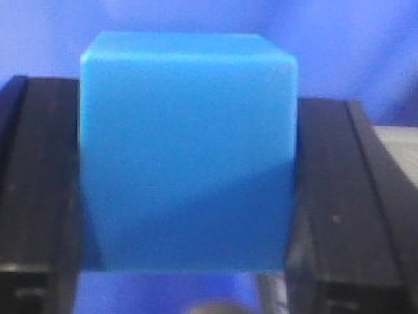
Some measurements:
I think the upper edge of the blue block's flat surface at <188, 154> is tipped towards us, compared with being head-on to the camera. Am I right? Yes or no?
Yes.
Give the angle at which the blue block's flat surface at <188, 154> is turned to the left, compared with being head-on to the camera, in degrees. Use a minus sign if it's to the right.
-3
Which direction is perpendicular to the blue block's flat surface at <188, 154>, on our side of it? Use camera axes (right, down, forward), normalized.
(0.08, 0.47, -0.88)
